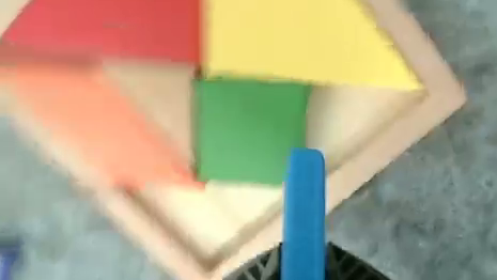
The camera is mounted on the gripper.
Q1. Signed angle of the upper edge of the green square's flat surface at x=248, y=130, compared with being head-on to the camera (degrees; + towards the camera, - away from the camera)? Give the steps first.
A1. Normal (right, down, forward): (-0.25, 0.21, -0.94)
Result: 12

